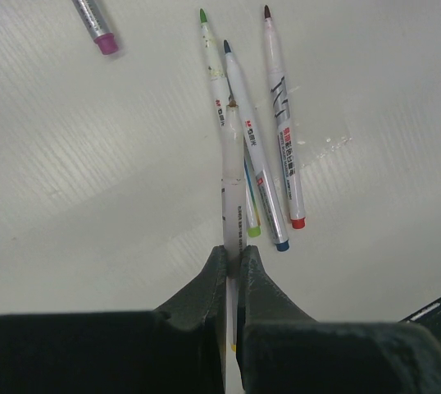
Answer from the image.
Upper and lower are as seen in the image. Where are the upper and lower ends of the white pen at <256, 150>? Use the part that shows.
<226, 40> and <283, 251>
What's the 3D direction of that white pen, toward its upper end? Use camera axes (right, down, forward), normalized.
x=-0.30, y=-0.90, z=-0.31
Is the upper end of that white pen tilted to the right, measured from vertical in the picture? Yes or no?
No
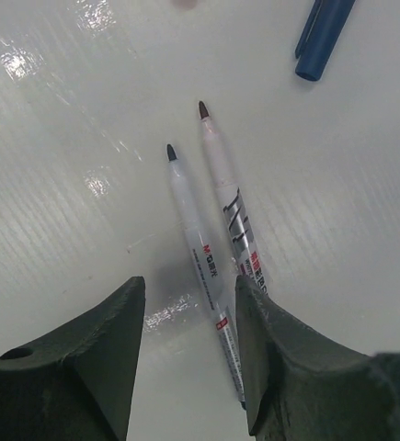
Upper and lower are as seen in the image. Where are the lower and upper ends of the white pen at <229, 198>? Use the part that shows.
<257, 294> and <201, 101>
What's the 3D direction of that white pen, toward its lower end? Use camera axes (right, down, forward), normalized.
x=0.30, y=0.94, z=0.17
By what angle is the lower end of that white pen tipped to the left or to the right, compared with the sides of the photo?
Right by 16°
